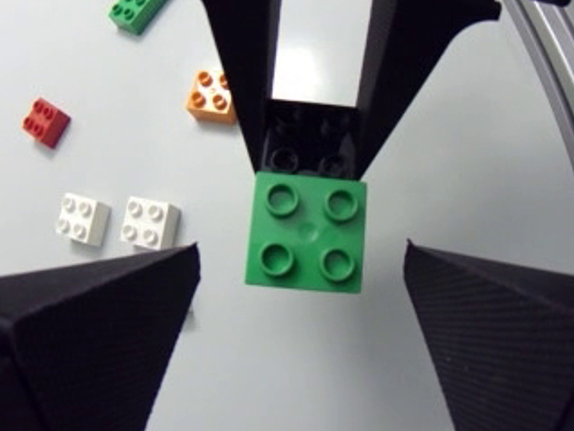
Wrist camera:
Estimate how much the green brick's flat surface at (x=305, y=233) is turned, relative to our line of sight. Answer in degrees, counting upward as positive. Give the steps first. Normal (right, down, forward): x=0.02, y=-0.10, z=-0.99
Result: 3
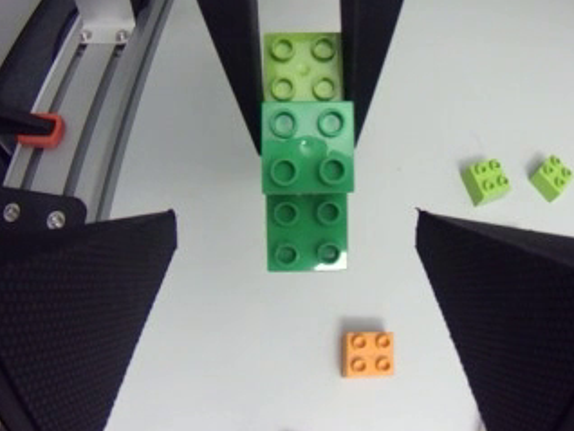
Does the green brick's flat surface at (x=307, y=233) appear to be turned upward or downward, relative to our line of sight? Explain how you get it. Normal (right, down, forward): x=-0.02, y=0.24, z=-0.97
Result: Downward.
